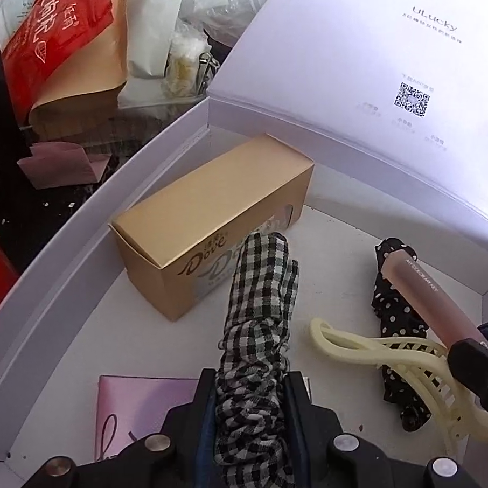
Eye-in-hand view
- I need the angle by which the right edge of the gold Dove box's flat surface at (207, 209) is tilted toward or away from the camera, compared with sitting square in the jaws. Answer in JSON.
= {"direction": "away", "degrees": 6}
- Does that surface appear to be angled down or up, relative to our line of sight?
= up
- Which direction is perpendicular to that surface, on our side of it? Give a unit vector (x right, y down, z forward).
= [0.11, -0.60, -0.79]
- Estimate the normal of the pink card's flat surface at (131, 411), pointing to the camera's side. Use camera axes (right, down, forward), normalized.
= [0.09, -0.59, -0.80]
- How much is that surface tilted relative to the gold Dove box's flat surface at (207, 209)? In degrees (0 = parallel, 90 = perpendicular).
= 2 degrees
